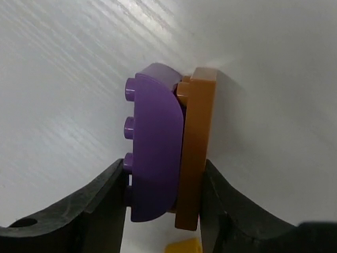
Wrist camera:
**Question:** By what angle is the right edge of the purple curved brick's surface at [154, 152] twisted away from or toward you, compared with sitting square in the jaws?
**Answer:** Toward by 4°.

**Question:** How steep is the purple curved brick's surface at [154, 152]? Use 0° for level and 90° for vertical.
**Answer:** 1°.

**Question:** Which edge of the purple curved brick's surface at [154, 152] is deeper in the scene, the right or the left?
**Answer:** Left.

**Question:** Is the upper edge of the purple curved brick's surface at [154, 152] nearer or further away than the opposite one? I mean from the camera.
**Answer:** Nearer.

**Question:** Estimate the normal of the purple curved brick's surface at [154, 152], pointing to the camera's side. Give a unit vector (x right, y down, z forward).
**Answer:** [-0.10, 0.32, -0.94]

